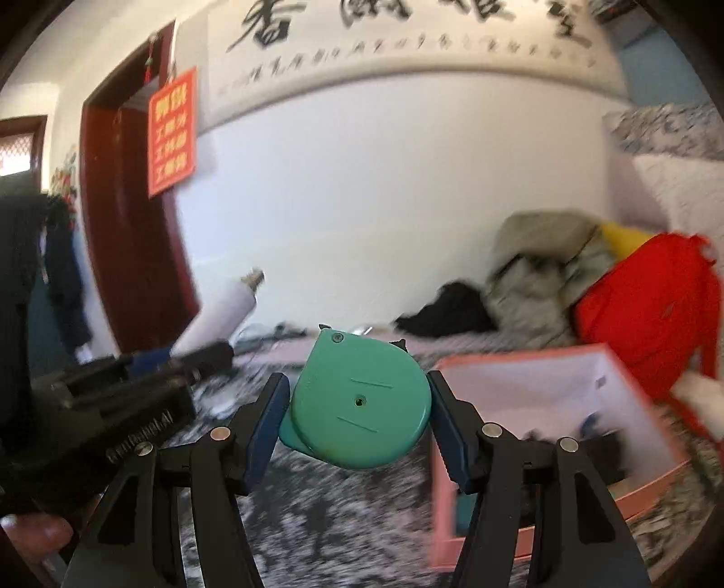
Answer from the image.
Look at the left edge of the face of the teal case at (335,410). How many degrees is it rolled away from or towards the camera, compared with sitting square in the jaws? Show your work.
Normal (right, down, forward): [-0.04, -0.57, -0.82]
Line between the fingertips: [1.00, 0.00, 0.02]
Result: away by 4°

